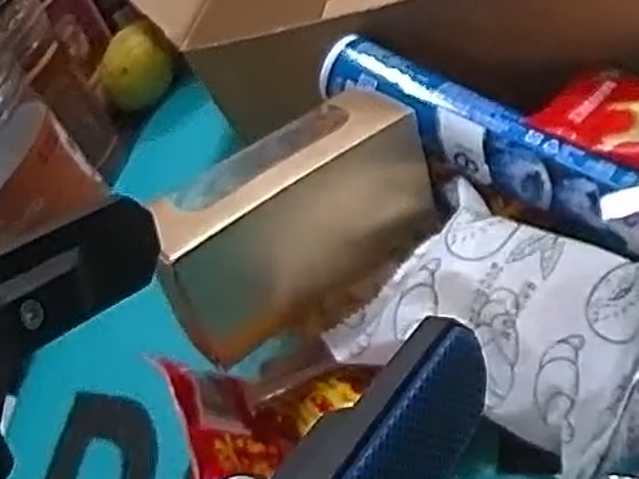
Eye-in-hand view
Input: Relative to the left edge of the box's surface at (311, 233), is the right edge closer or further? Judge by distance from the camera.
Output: further
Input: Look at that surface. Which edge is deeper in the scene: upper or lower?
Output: lower
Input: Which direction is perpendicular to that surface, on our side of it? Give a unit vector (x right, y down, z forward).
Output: (0.50, 0.29, -0.81)
